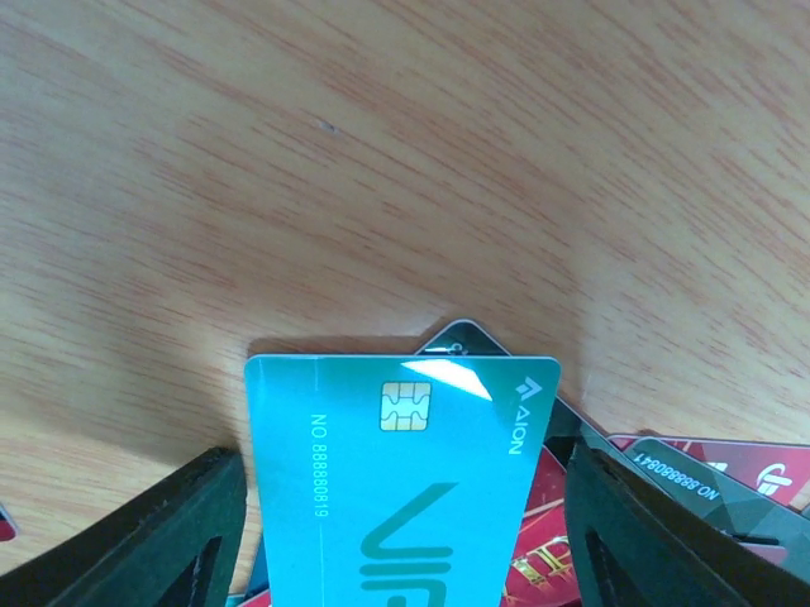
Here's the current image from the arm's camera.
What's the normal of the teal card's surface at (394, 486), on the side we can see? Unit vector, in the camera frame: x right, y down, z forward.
(0.07, 0.48, -0.87)
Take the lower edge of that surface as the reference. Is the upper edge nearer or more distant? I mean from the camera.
Nearer.
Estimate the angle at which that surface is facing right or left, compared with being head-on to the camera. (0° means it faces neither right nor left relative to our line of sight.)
5° right.
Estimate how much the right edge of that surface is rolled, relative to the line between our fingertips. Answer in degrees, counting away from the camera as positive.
5
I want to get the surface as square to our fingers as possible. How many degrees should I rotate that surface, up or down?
Turn it 3° up.
